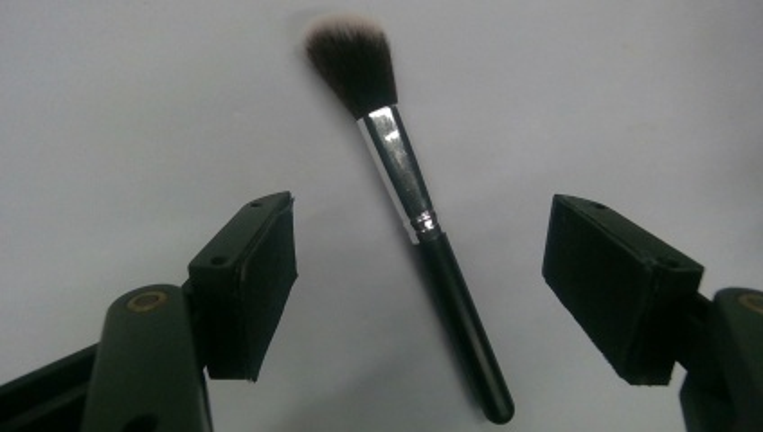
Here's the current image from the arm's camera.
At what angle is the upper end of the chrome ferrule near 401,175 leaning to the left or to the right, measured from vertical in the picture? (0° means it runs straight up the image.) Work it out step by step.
Ends: upper 375,110; lower 427,239
Result: 22 degrees left
